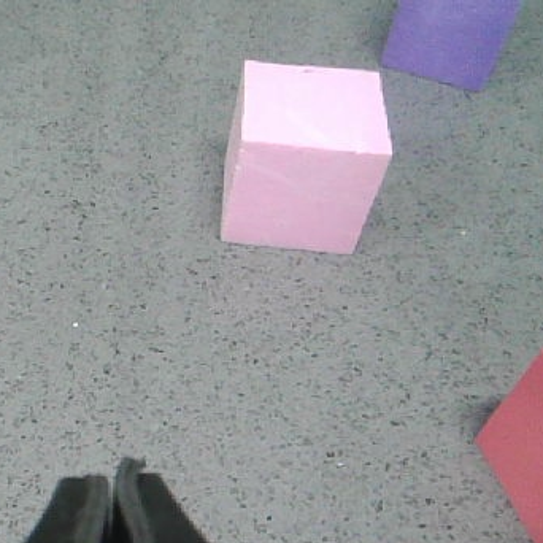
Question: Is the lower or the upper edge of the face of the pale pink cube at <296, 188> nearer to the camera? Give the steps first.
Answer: Normal (right, down, forward): (-0.01, 0.72, -0.69)
Result: Upper.

